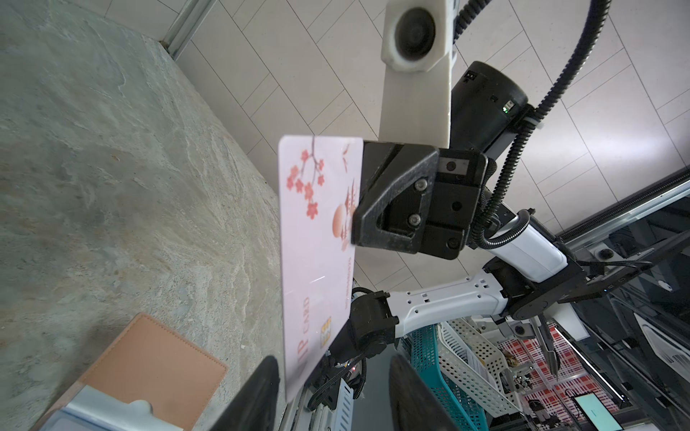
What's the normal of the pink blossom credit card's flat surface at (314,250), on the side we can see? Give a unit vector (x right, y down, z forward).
x=0.89, y=0.19, z=-0.43
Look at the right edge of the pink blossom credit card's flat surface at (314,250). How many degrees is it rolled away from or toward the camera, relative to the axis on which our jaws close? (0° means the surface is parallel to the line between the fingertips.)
60° away
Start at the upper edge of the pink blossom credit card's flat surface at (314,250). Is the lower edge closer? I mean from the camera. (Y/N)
N
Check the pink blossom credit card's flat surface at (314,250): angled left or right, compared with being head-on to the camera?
Right
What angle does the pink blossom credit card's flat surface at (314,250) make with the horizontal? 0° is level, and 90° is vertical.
45°
